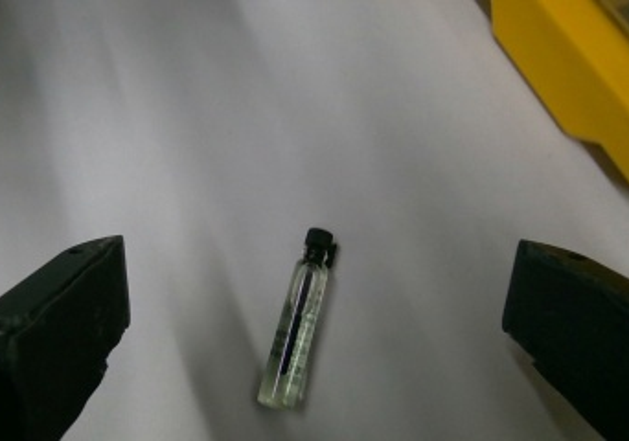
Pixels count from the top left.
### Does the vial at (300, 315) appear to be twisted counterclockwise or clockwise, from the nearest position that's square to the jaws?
Clockwise

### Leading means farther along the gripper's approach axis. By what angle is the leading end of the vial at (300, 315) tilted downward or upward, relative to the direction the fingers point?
Upward by 53 deg

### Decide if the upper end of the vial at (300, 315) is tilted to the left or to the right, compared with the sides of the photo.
To the right

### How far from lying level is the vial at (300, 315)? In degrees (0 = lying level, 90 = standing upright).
0 deg

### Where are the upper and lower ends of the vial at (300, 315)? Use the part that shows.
(323, 230) and (275, 408)

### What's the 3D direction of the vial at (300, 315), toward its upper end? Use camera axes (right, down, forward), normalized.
x=0.25, y=-0.90, z=0.35

